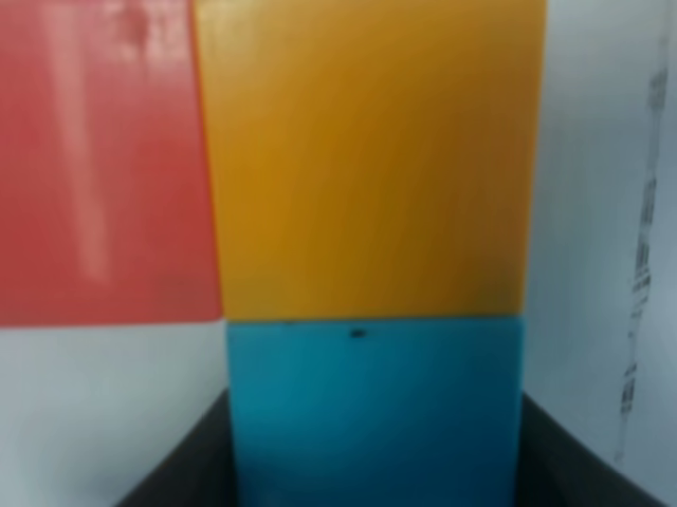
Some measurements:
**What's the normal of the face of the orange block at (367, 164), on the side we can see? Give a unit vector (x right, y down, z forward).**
[0.02, 0.27, -0.96]

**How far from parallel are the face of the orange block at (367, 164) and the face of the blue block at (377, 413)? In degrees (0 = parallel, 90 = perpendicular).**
2°

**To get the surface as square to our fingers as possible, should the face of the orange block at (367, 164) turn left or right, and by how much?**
turn it right by 1°

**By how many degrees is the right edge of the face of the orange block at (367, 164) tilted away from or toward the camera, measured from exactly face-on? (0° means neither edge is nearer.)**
away from the camera by 4°

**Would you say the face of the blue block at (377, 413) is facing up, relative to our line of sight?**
no

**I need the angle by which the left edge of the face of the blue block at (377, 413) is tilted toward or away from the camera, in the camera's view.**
toward the camera by 4°

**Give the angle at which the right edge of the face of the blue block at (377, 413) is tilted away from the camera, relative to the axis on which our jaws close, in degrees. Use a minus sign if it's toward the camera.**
-2

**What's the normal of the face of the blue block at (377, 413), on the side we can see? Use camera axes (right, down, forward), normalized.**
[0.00, 0.29, -0.96]

